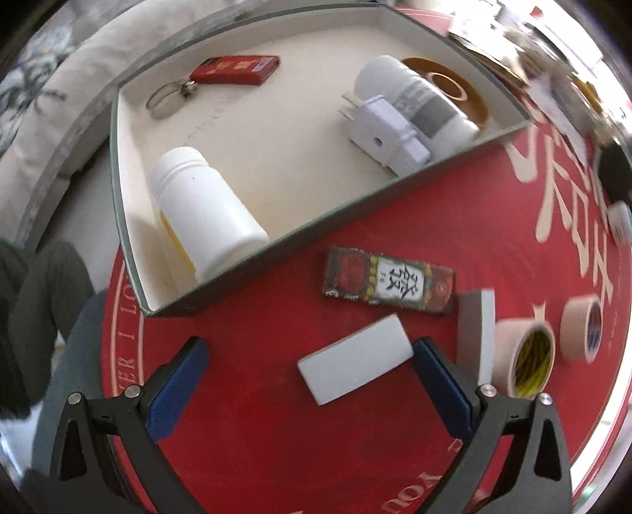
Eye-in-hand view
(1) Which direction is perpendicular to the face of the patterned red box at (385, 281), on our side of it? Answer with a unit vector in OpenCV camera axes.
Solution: [0.00, -0.21, -0.98]
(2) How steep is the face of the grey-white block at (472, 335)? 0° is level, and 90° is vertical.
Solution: 89 deg.
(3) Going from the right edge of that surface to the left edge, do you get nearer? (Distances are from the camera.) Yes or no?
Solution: No.
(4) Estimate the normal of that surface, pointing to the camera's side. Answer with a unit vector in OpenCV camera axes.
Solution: [-1.00, 0.00, -0.03]
